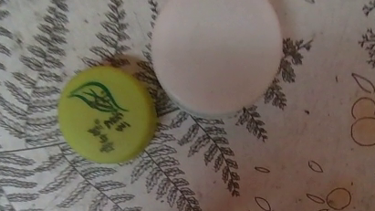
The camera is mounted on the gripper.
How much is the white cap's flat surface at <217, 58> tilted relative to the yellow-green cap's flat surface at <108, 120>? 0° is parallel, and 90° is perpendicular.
3°.
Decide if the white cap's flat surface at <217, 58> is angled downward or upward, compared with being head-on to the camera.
Up.
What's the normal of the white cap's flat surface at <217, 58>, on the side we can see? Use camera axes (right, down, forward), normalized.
(-0.07, -0.12, -0.99)
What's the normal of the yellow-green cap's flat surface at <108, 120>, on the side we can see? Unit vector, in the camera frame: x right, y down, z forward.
(-0.07, -0.07, -1.00)
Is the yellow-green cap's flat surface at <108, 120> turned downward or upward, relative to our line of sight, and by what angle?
Up by 2°.
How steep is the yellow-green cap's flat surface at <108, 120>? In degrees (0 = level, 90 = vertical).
2°.
